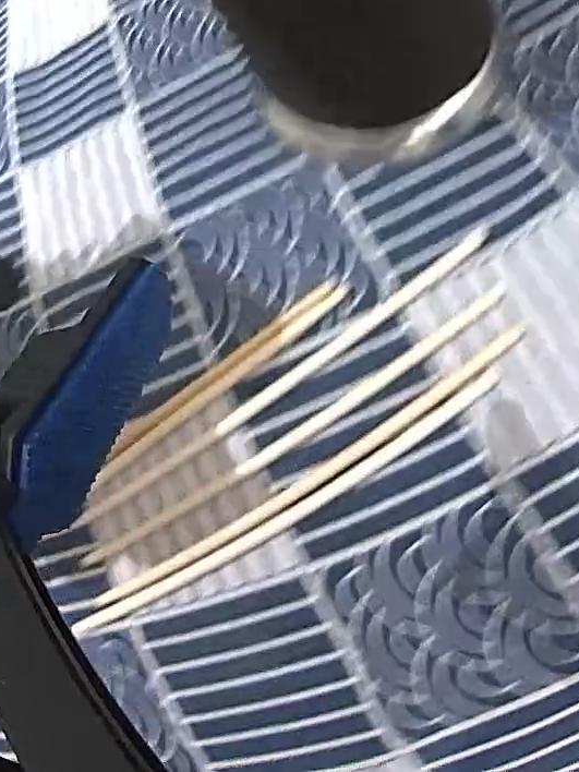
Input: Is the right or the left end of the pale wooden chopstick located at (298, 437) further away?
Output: Left
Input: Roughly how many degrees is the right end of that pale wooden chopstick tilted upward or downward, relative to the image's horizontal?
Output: Up by 33°
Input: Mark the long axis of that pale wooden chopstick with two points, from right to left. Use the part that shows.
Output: (504, 289) and (82, 562)
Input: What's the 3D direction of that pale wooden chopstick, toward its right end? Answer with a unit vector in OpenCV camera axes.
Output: x=0.80, y=-0.56, z=-0.20
